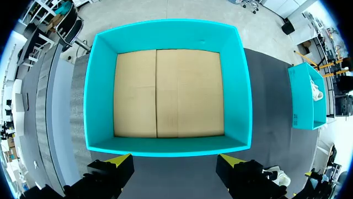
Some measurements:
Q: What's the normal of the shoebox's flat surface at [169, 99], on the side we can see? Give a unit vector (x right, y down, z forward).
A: (0.03, -0.11, -0.99)
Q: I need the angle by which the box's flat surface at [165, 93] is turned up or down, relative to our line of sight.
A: 9 degrees up
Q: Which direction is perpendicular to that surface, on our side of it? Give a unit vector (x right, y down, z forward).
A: (0.03, -0.11, -0.99)
